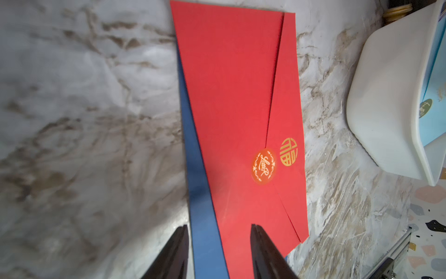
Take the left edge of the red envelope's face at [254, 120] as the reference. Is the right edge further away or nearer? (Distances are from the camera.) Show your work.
Normal (right, down, forward): (0.49, 0.08, -0.87)
Result: further away
